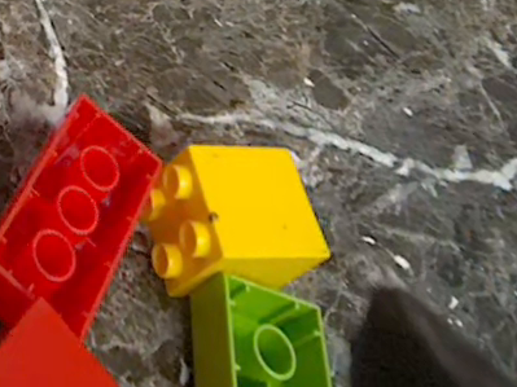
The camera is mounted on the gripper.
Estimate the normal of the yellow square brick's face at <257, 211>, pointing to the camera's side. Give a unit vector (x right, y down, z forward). (0.58, -0.40, -0.71)
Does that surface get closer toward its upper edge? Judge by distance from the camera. No.
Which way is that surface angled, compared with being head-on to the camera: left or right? Right.
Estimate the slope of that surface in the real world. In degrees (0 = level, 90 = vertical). 1°.
